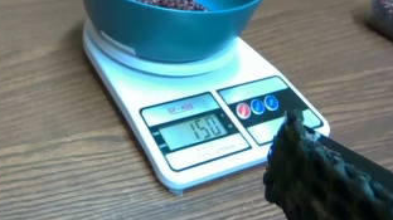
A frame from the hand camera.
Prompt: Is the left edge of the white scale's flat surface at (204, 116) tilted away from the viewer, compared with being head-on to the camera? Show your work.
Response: Normal (right, down, forward): (0.28, -0.63, -0.73)
Result: No

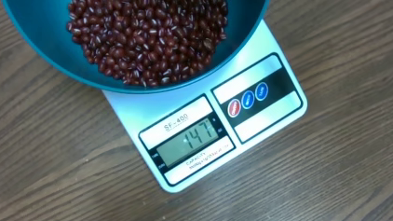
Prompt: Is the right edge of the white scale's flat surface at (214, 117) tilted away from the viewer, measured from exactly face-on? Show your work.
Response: Normal (right, down, forward): (0.11, -0.03, -0.99)
Result: Yes

